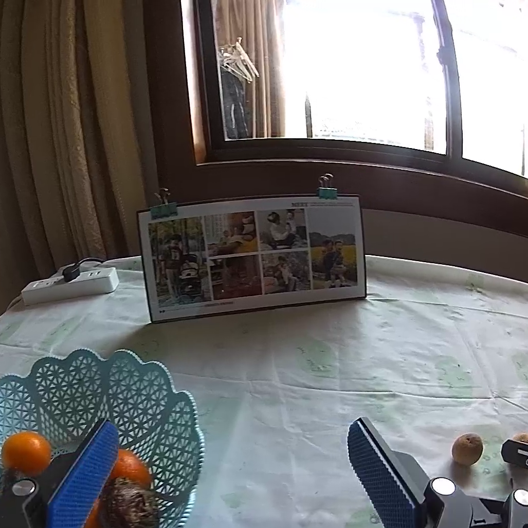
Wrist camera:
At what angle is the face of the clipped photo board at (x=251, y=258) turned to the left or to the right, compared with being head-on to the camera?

9 degrees right

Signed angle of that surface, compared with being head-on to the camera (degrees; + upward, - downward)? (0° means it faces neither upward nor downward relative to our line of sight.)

-1

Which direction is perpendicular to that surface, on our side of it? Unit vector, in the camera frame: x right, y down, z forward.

x=0.19, y=0.04, z=-0.98

